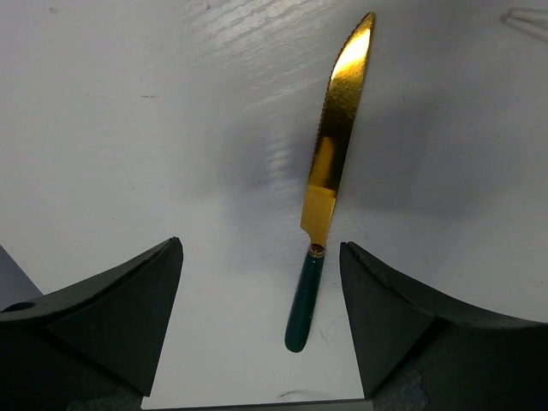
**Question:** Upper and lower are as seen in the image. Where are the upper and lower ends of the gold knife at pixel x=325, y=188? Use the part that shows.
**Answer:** x=356, y=11 and x=295, y=352

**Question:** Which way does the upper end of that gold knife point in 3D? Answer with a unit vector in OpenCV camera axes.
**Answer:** (0.09, -0.87, -0.48)

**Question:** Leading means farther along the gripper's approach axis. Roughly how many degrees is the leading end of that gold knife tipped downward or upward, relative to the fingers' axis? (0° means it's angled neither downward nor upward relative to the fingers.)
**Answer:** Upward by 69 deg.

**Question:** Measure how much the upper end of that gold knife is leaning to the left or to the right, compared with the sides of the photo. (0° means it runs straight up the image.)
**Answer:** To the right by 10 deg.

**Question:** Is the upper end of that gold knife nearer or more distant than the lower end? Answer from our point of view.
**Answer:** Nearer.

